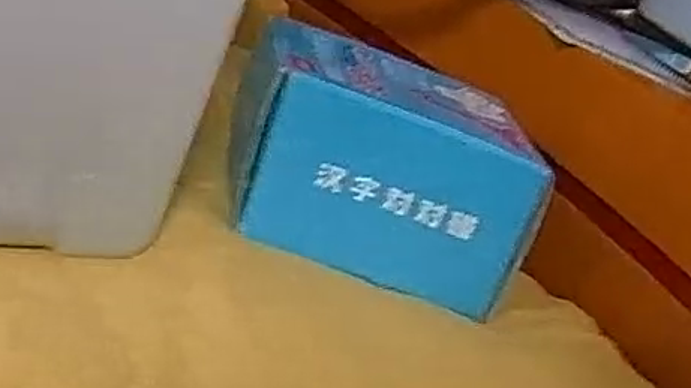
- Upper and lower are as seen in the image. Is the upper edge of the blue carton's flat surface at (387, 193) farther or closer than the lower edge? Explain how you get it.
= Normal (right, down, forward): x=0.13, y=0.30, z=-0.94
Result: closer
